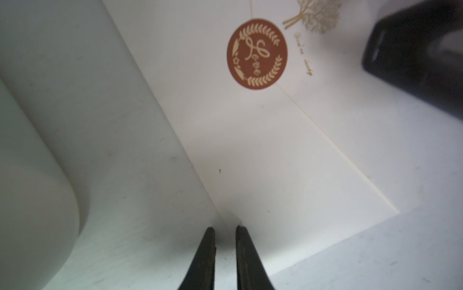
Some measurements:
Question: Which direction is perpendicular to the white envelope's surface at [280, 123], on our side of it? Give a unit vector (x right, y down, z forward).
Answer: (0.03, 0.20, -0.98)

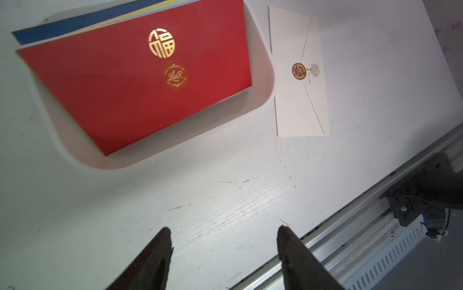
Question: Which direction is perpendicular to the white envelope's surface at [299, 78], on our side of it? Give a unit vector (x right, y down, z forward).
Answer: (0.27, -0.09, -0.96)

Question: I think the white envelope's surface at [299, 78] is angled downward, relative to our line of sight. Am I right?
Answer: No

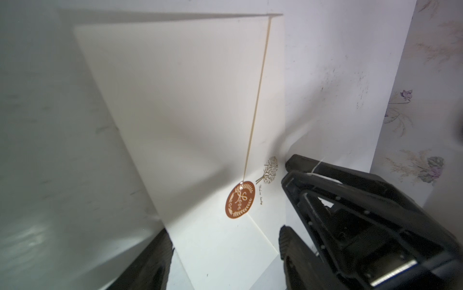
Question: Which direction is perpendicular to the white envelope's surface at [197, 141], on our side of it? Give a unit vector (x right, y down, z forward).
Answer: (0.59, 0.30, -0.75)

